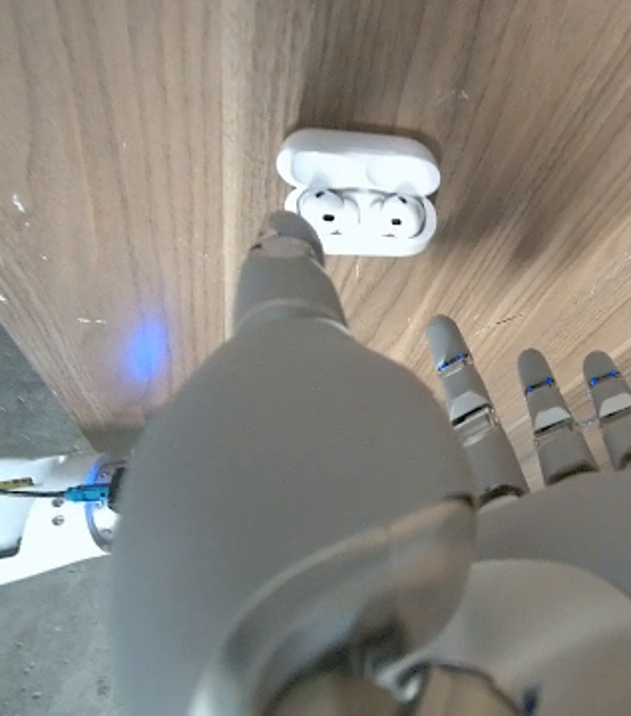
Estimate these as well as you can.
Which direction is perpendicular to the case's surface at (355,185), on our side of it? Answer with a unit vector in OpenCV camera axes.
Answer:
[-0.14, 0.66, -0.73]
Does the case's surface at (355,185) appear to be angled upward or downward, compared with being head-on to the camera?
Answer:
Down
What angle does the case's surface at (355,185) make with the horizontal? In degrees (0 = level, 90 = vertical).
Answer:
21°
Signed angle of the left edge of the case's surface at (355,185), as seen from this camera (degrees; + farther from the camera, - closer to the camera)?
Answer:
6
